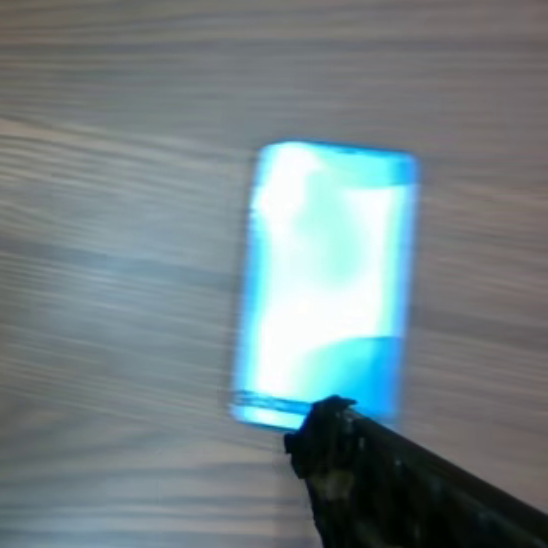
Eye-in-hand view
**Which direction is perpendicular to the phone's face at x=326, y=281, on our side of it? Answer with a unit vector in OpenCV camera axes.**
(0.33, -0.03, -0.94)

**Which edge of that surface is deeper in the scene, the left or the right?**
right

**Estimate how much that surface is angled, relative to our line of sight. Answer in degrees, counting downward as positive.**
-1

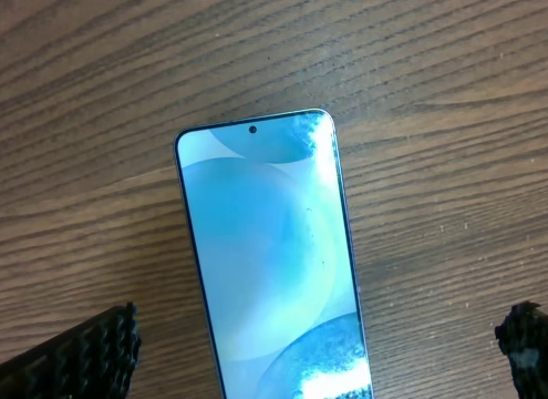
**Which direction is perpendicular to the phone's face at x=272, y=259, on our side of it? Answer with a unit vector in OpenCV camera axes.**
(-0.03, 0.11, -0.99)

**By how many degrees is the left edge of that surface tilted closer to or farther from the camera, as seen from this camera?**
2° farther

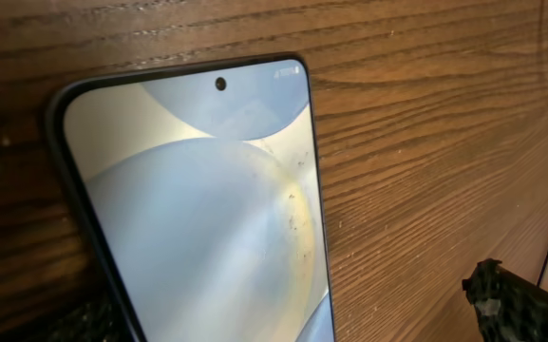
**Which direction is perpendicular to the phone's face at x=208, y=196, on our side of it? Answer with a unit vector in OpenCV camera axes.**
(0.51, 0.23, -0.83)

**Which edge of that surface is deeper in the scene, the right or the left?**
right

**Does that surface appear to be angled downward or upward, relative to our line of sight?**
down

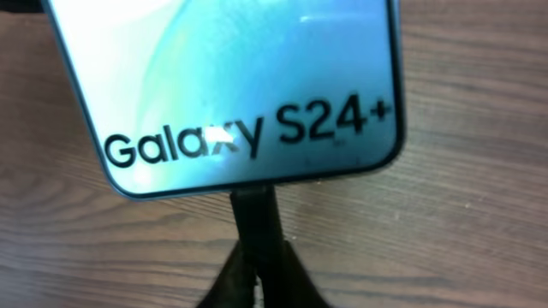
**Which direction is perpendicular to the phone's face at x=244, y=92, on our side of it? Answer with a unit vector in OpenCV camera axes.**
(-0.13, 0.26, -0.96)

